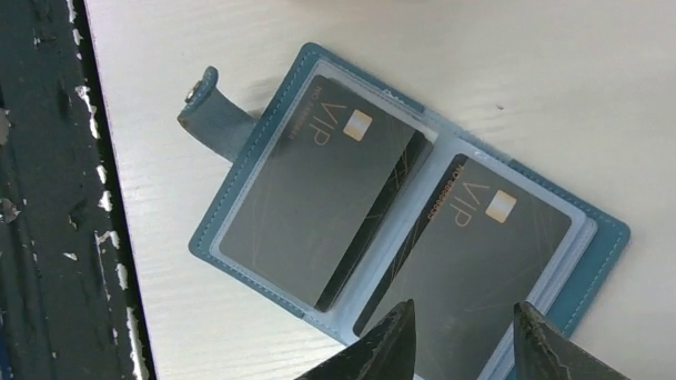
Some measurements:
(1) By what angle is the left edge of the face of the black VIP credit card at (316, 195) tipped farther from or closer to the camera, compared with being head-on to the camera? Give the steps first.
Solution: Normal (right, down, forward): [-0.31, -0.13, -0.94]
Result: farther from the camera by 21°
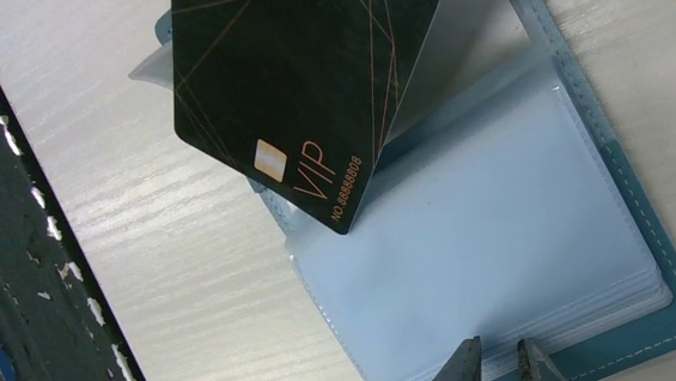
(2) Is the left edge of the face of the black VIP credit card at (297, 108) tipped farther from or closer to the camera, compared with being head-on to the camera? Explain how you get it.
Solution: Normal (right, down, forward): [-0.19, 0.48, -0.85]
Result: farther from the camera
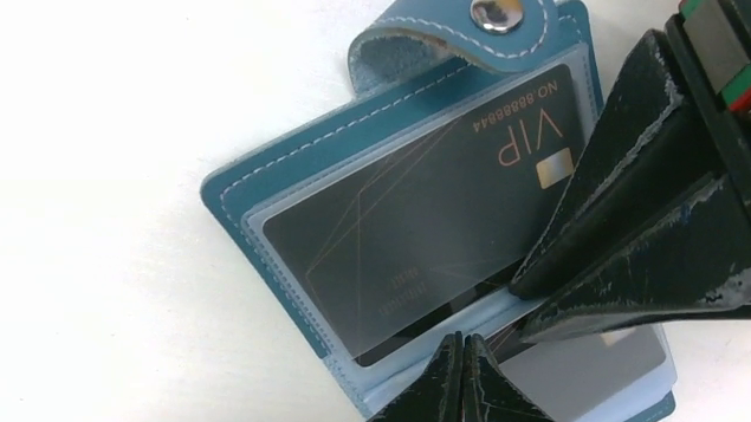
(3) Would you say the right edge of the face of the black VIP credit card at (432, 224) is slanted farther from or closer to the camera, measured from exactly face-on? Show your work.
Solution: Normal (right, down, forward): [0.18, 0.25, -0.95]
Result: farther from the camera
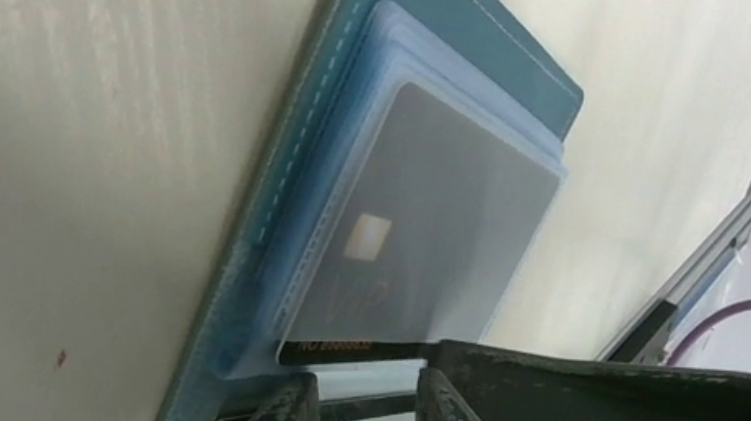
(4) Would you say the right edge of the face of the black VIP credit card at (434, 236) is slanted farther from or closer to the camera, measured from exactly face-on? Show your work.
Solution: Normal (right, down, forward): [0.73, 0.40, -0.55]
Result: farther from the camera
